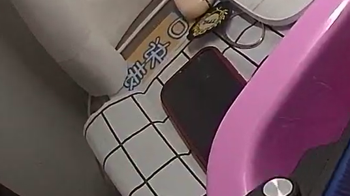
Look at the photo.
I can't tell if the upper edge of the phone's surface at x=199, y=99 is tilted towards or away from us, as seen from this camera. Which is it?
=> Away
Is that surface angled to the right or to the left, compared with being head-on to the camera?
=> Left
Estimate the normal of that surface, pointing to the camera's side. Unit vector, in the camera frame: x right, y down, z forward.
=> x=-0.52, y=-0.47, z=-0.72
